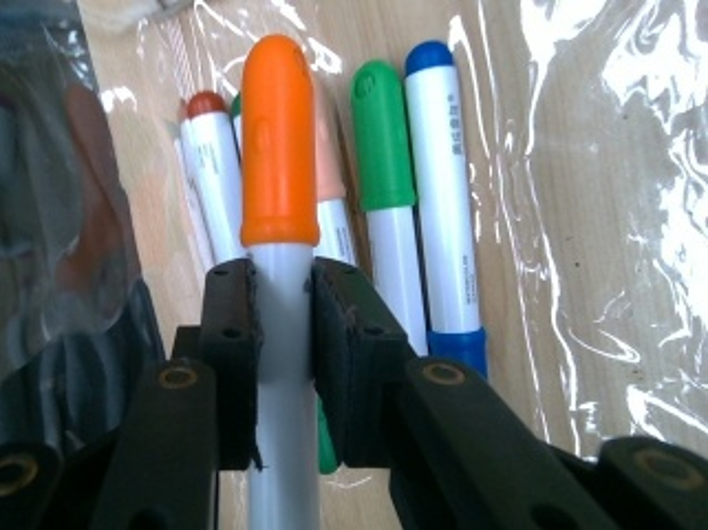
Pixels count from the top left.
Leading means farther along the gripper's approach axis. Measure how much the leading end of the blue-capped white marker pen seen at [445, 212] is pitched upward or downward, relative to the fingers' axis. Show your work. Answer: Ends: upper [428, 42]; lower [460, 376]
Axis, lower to upper (right, down, forward): (-0.09, -0.99, -0.04)
Fingers: (-0.22, -0.31, 0.92)
Result: Up by 73°
